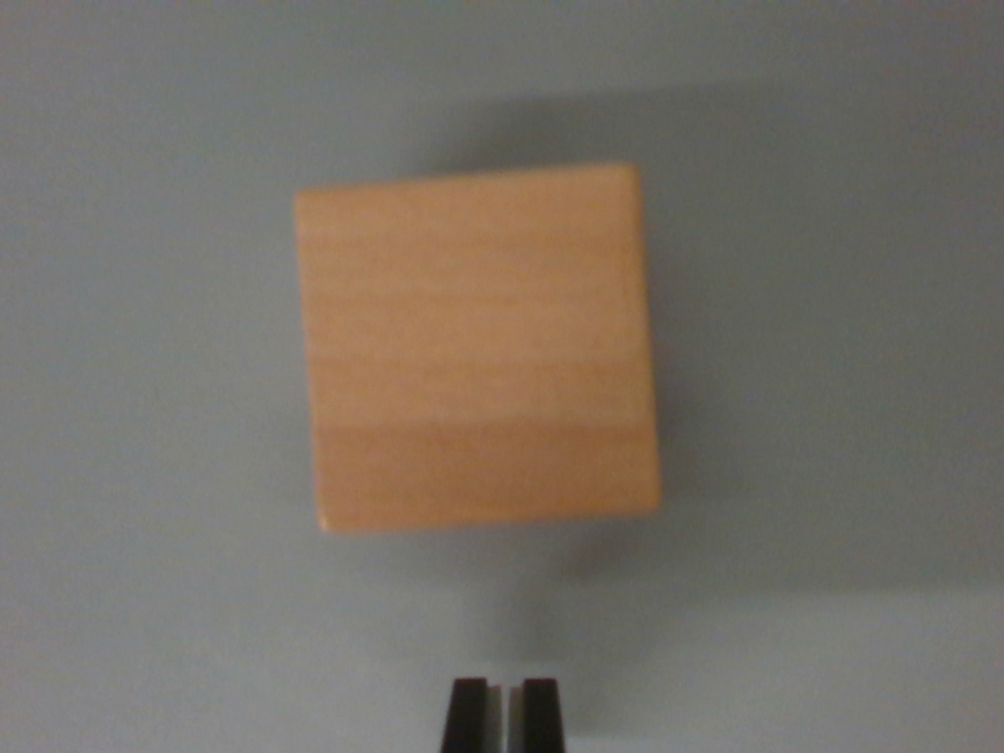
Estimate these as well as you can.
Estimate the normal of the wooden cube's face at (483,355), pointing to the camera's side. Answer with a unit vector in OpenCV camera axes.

x=-0.03, y=0.01, z=-1.00

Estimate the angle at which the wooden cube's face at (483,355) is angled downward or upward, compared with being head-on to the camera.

0 degrees

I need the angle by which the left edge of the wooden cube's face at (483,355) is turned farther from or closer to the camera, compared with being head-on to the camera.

farther by 3 degrees

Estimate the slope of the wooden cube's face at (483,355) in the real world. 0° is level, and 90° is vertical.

1 degree

